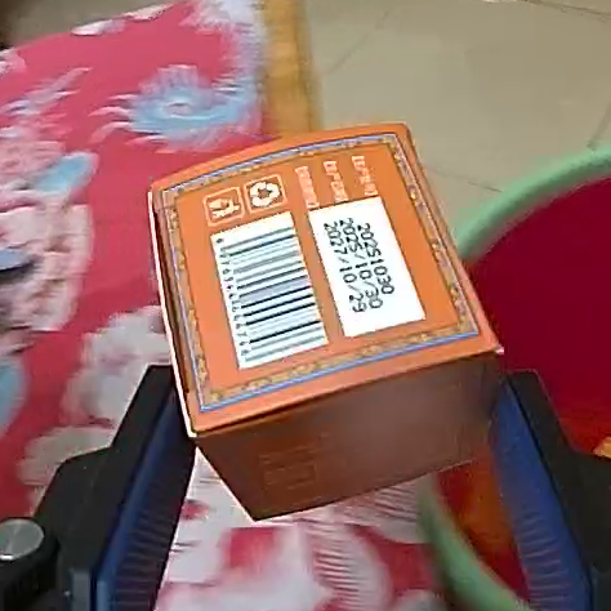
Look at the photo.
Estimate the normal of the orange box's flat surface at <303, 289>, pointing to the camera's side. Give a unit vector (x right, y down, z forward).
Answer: (-0.15, -0.48, -0.87)
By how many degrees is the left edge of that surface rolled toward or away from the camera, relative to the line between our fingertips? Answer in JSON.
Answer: {"direction": "away", "degrees": 6}
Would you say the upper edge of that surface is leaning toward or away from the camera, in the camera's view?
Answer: away
